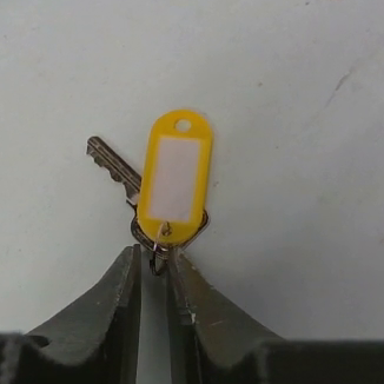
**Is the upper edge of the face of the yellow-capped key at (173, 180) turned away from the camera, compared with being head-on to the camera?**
yes

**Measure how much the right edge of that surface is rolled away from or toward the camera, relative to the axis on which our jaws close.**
5 deg toward the camera

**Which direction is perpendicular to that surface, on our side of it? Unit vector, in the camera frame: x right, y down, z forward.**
[-0.03, -0.32, -0.95]

